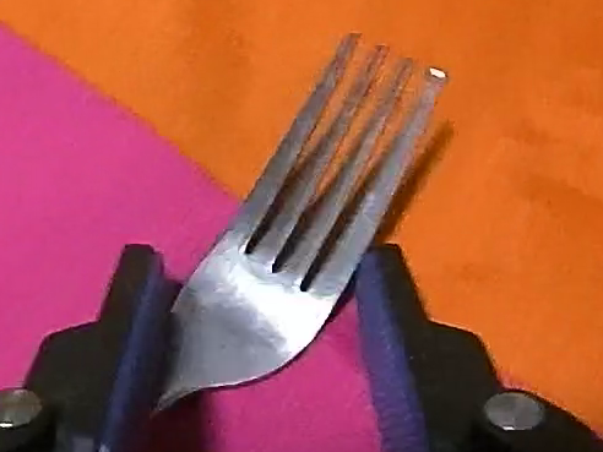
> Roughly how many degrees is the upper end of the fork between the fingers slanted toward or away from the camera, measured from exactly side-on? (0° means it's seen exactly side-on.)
away from the camera by 16 deg
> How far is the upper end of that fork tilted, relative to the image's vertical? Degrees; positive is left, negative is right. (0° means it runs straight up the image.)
-33
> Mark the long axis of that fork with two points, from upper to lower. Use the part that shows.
(412,52) and (178,419)
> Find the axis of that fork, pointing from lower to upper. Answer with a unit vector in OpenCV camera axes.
[0.51, -0.81, 0.28]
